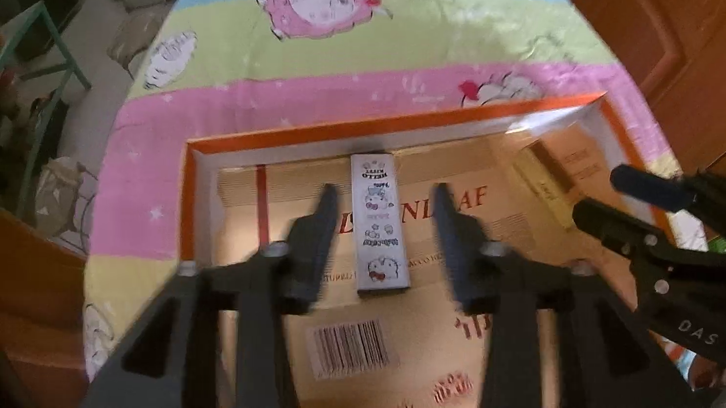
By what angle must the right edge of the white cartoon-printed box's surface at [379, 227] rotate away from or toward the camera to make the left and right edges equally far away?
Turn it toward the camera by 7°
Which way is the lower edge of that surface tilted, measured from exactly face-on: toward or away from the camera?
Toward
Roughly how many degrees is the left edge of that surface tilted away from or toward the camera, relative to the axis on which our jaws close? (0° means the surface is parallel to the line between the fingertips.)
Toward by 8°
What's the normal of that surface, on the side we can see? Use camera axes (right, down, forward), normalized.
[0.08, -0.39, -0.92]
